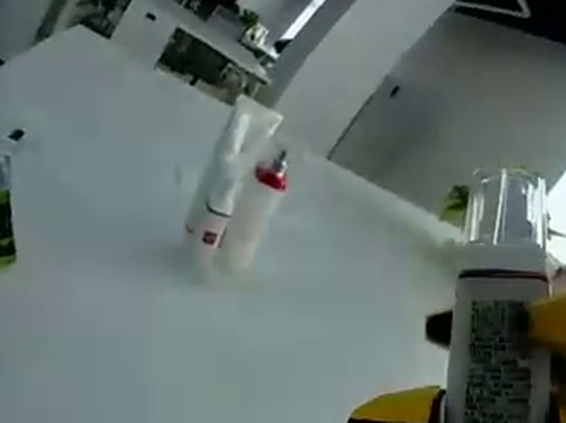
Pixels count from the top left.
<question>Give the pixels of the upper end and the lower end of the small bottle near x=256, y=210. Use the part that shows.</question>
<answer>x=287, y=152 and x=229, y=269</answer>
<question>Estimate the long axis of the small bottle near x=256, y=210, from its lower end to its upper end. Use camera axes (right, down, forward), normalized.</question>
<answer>(0.47, -0.83, -0.31)</answer>
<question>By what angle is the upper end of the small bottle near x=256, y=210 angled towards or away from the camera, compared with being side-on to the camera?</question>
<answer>21 degrees towards</answer>
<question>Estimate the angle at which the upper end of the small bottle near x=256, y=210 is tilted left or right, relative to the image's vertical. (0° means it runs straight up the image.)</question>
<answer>26 degrees right</answer>
